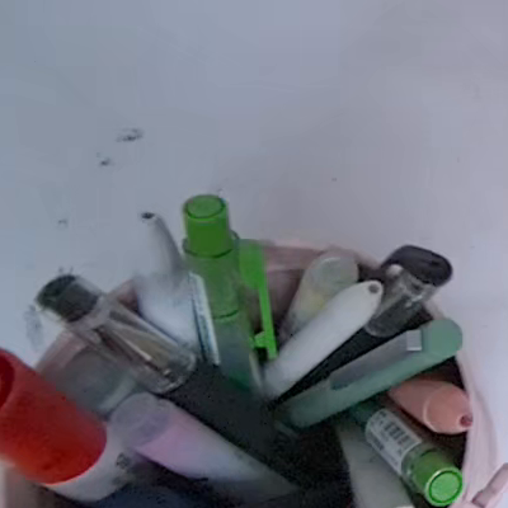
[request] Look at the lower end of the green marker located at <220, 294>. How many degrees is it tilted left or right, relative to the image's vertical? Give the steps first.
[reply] Ends: lower <240, 392>; upper <199, 195>
Result: Right by 12°
